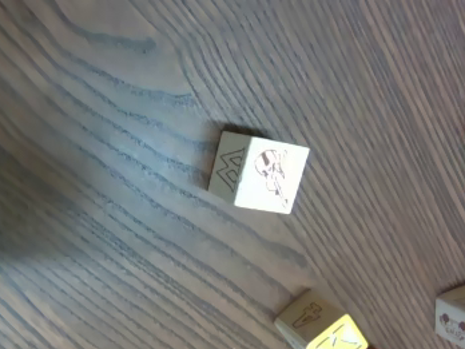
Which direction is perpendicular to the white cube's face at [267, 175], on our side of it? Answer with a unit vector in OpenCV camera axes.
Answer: [0.45, 0.09, -0.89]
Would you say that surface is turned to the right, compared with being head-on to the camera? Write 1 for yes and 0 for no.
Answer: 1
